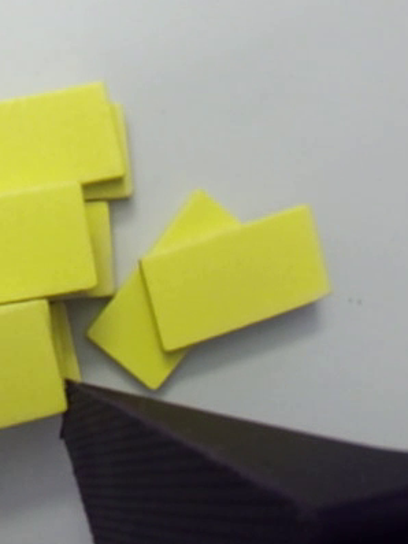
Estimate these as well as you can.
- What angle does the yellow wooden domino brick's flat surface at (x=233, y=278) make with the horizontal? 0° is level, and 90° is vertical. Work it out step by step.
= Normal (right, down, forward): x=0.23, y=0.04, z=-0.97
Up: x=0.23, y=0.03, z=-0.97
Result: 1 deg
